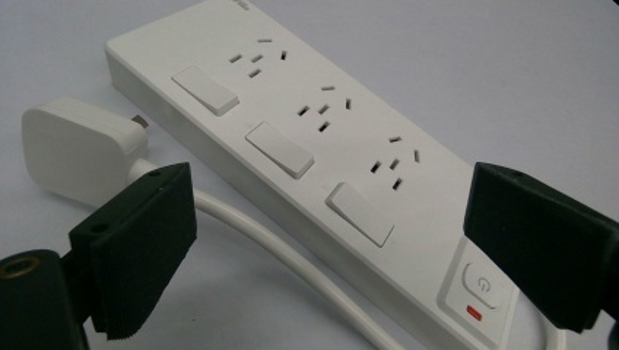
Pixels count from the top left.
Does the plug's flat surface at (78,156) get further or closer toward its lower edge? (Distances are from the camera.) further
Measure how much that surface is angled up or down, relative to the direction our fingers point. down by 13°
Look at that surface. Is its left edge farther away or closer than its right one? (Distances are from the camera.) farther away
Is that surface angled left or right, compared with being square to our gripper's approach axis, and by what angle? left by 5°
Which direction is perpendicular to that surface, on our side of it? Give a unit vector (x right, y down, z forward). [-0.09, 0.51, -0.86]
